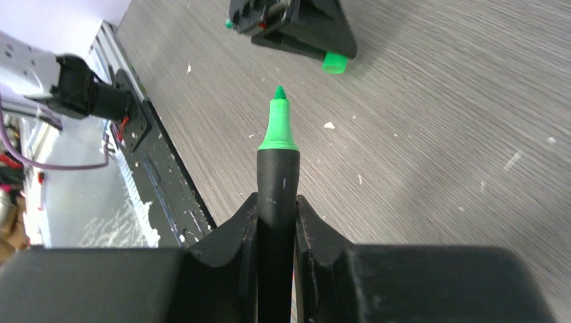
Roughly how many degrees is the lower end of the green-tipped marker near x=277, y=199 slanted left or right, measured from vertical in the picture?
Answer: 2° left
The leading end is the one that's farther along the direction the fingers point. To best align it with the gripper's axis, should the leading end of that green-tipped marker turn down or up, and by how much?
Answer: turn it 36° down
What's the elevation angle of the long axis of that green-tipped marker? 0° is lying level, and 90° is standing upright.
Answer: 5°
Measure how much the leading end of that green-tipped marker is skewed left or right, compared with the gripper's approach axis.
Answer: 2° right
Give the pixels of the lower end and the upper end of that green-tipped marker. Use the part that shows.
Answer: x=274, y=322 and x=280, y=86
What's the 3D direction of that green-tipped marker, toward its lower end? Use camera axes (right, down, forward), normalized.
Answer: [-0.02, 1.00, -0.08]
